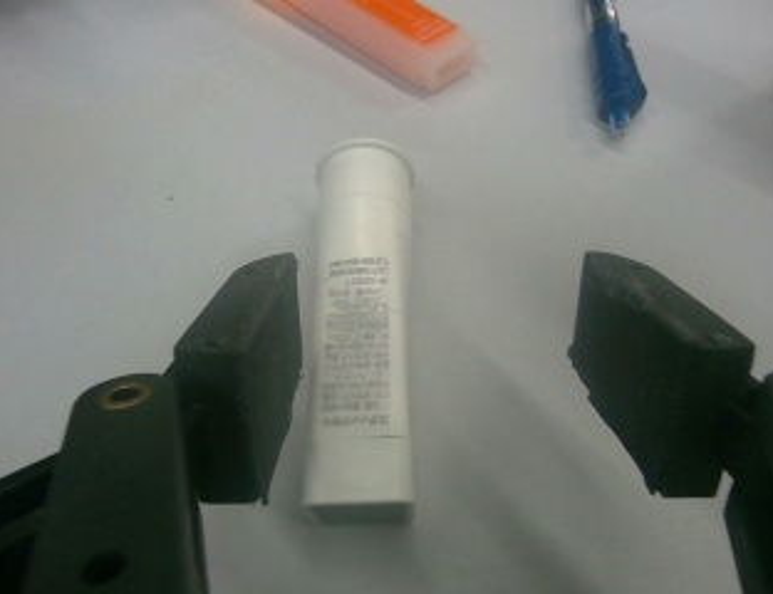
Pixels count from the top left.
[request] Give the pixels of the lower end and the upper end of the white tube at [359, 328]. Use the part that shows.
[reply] [359, 519] and [360, 144]
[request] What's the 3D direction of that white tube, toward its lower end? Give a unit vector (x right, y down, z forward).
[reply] [0.02, 0.85, -0.53]
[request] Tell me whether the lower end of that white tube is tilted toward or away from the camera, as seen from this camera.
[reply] toward
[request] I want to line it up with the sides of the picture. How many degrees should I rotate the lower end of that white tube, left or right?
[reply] 0 degrees
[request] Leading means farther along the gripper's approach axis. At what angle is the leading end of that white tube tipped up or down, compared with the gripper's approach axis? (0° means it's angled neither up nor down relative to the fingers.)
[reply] up by 40 degrees
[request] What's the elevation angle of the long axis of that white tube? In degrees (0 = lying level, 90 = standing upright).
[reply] 3 degrees
